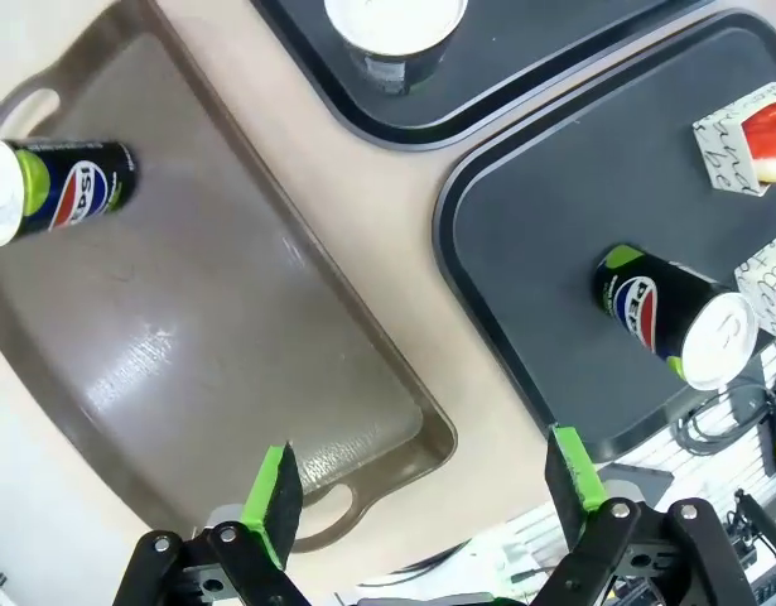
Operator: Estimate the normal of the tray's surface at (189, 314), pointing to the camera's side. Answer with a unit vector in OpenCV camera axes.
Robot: x=-0.01, y=0.32, z=-0.95
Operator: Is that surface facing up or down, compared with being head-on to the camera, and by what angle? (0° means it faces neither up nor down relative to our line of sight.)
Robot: 22 deg down.
